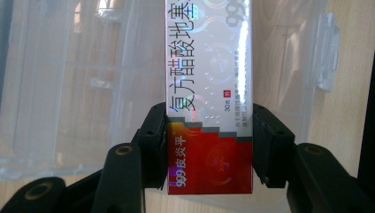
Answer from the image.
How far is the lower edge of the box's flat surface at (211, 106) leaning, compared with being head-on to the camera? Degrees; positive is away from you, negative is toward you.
0

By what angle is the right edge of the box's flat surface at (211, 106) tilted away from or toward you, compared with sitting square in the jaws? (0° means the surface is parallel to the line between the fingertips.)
Toward by 2 deg

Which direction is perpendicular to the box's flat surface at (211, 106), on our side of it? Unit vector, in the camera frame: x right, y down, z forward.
(-0.03, 0.01, -1.00)

